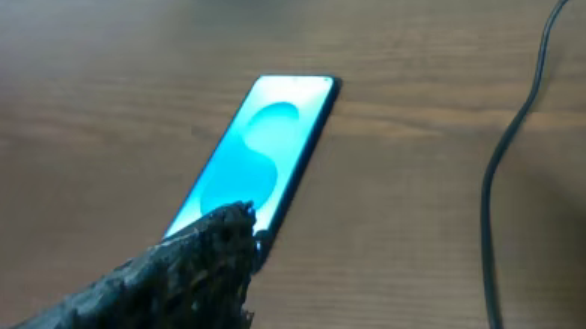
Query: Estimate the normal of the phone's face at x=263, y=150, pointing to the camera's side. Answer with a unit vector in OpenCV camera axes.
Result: (-0.42, -0.53, -0.74)
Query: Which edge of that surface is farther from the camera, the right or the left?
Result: Left.
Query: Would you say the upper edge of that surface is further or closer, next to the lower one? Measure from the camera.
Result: Further.
